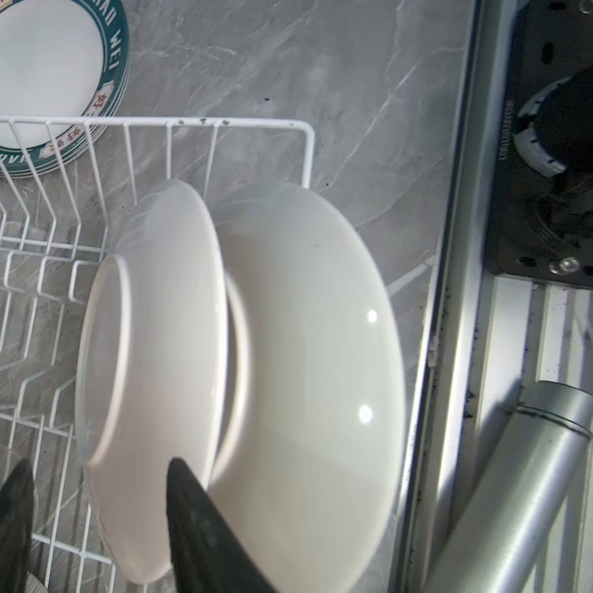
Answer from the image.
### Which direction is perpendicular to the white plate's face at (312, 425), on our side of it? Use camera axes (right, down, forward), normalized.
x=-0.22, y=-0.18, z=-0.96

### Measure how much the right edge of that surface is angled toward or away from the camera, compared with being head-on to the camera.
toward the camera by 12°

